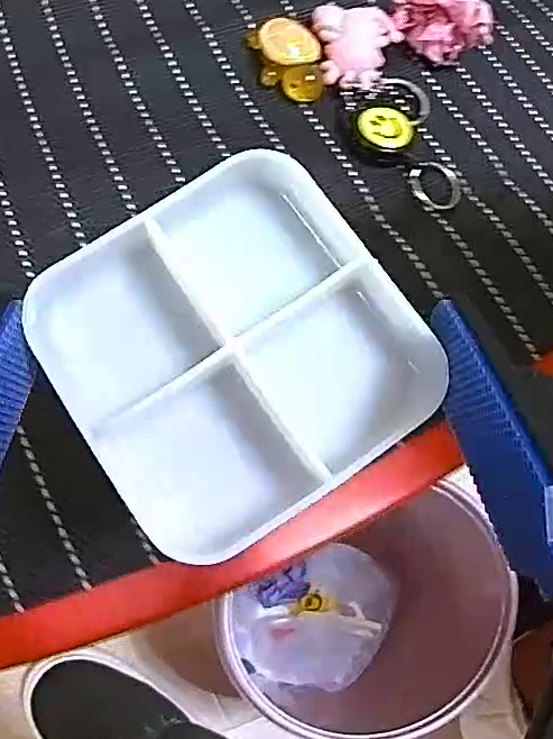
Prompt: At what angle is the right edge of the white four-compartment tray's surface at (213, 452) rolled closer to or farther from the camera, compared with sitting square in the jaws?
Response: farther from the camera by 3°

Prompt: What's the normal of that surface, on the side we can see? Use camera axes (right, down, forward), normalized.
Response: [0.13, -0.14, -0.98]

